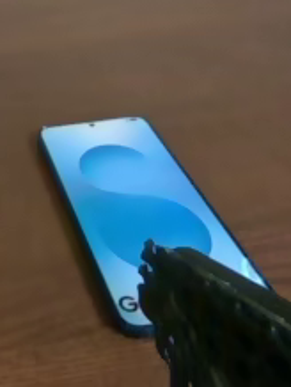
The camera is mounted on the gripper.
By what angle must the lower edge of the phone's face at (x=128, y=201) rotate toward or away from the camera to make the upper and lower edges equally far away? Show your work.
Normal (right, down, forward): [0.11, -0.74, -0.67]
Result: Turn it 47 degrees away from the camera
